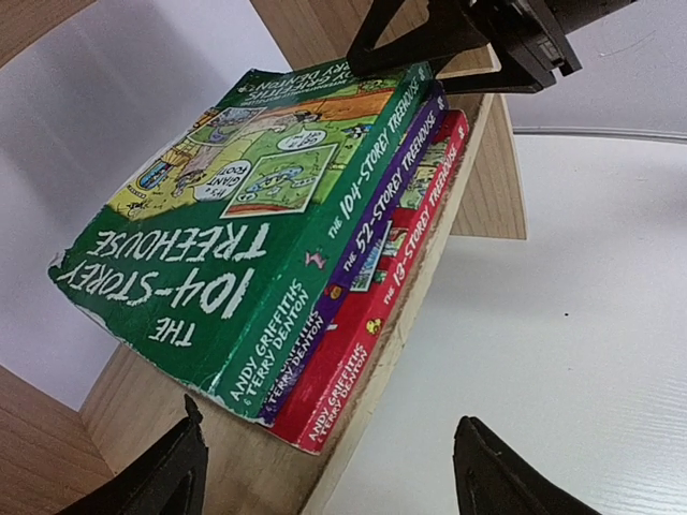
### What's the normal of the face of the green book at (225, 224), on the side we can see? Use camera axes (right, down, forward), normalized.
[-0.28, -0.63, -0.73]

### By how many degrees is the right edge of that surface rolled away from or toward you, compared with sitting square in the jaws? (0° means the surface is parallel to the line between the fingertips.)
toward by 17°

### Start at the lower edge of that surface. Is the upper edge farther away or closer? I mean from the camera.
farther away

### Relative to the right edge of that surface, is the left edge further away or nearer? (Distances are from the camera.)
further away

